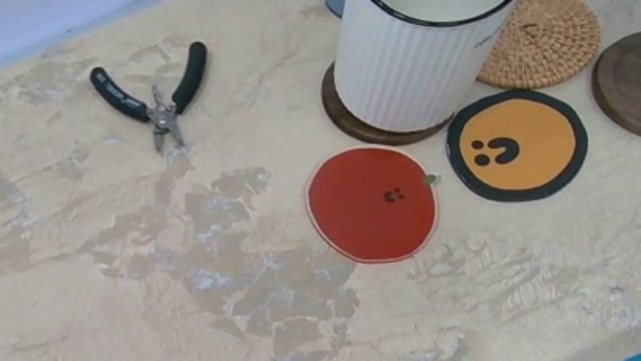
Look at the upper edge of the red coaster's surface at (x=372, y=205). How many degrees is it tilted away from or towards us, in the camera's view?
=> away by 36 degrees
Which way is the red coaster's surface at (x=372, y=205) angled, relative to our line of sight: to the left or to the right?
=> right
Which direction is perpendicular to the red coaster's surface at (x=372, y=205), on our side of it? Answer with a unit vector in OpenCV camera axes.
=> [0.07, -0.62, -0.78]
